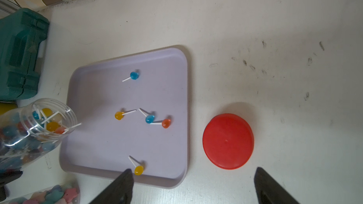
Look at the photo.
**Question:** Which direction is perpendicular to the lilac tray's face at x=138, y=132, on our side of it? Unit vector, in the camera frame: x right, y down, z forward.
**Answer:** (-0.38, -0.15, -0.91)

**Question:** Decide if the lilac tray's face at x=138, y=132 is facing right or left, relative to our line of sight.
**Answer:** left

